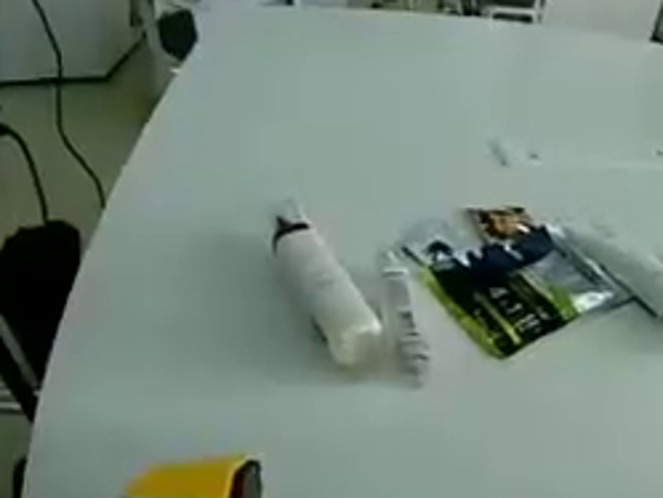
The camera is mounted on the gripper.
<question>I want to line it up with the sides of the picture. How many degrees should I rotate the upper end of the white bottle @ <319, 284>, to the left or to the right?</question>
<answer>turn it 32 degrees right</answer>
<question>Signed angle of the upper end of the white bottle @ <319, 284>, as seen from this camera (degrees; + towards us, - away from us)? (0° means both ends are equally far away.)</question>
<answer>-42</answer>
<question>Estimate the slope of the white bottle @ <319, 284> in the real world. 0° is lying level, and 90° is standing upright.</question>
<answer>1 degree</answer>
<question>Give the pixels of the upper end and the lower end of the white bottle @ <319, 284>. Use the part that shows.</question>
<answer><274, 208> and <368, 357></answer>
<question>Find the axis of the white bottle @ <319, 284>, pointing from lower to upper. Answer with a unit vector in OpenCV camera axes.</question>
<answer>(-0.42, -0.59, 0.69)</answer>
